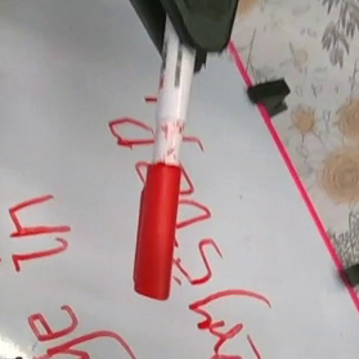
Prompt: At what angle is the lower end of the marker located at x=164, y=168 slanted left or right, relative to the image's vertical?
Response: Left by 8 deg.

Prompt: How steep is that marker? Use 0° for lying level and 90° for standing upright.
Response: 4 deg.

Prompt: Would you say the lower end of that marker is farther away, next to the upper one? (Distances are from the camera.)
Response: Nope.

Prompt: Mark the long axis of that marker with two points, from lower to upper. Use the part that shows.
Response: x=147, y=298 and x=184, y=22

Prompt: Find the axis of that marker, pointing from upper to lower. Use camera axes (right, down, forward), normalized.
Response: [-0.13, 0.97, -0.22]

